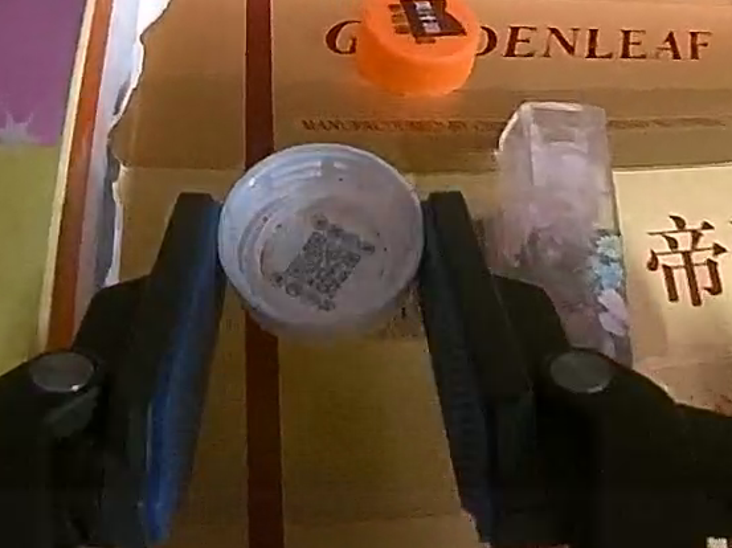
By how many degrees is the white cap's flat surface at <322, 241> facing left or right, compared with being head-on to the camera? 1 deg right.
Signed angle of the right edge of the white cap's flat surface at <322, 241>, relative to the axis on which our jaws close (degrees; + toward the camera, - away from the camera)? 0
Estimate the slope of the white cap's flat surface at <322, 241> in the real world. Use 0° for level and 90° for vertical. 13 deg.
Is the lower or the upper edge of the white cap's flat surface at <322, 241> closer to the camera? The lower edge.
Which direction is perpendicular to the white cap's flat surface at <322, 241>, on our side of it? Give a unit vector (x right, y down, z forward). (0.06, -0.20, -0.98)
